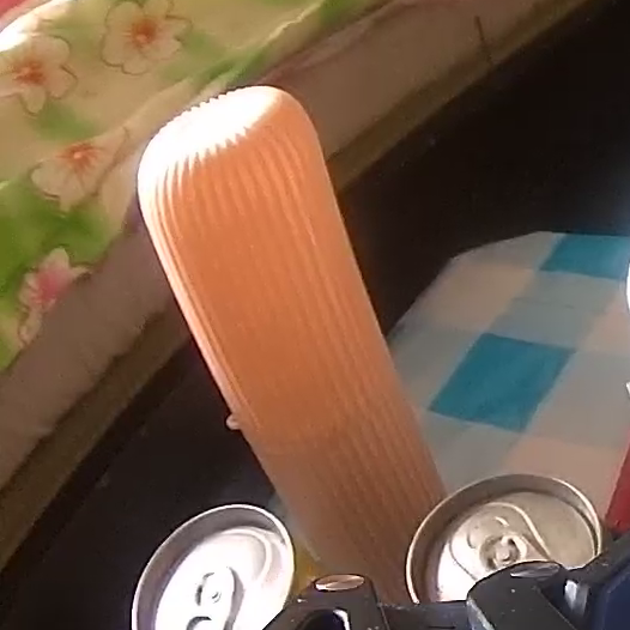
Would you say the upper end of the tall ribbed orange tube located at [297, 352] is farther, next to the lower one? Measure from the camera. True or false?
False
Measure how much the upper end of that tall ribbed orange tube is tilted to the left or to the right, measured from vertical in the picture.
To the left by 22°
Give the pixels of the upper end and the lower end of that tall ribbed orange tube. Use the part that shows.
[212, 98] and [417, 593]
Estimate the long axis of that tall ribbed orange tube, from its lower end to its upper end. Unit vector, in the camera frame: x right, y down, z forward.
[-0.34, -0.81, -0.48]
